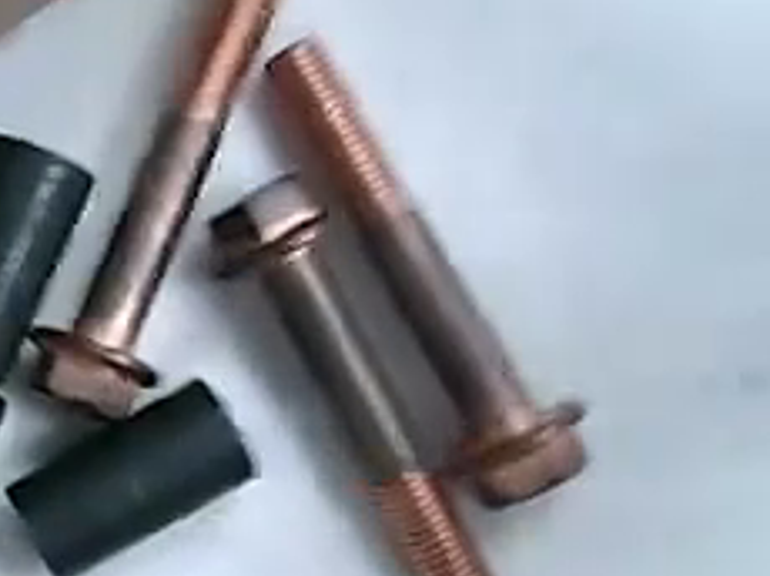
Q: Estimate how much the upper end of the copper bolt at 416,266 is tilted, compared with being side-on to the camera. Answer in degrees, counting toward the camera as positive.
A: 0
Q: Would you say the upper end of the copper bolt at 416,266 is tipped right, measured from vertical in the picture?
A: no
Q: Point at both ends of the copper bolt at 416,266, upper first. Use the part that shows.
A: 289,48 and 547,489
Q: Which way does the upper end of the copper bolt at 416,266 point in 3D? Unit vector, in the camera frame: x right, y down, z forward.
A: (-0.49, -0.87, 0.00)
